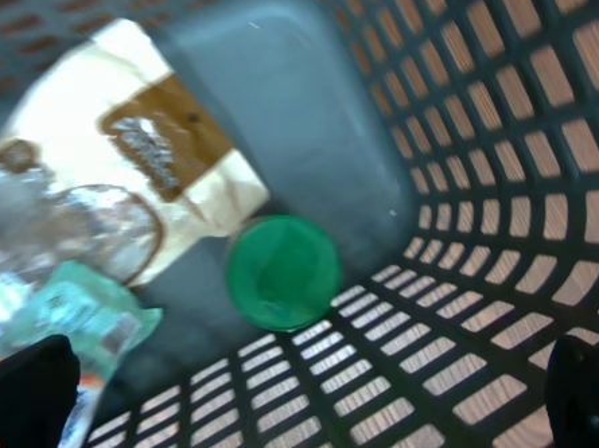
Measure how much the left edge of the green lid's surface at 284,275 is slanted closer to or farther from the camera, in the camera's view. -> 5° closer.
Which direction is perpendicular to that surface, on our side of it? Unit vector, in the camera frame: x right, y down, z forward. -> x=0.12, y=0.02, z=-0.99
